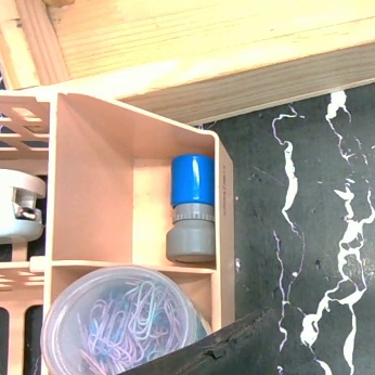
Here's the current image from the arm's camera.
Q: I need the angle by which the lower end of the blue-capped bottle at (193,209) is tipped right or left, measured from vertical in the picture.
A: 1° left
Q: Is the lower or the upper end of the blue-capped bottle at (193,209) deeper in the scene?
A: the upper end
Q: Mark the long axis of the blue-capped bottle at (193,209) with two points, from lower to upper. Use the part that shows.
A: (192,262) and (194,154)
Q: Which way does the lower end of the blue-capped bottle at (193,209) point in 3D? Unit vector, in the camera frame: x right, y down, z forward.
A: x=-0.04, y=0.95, z=-0.32
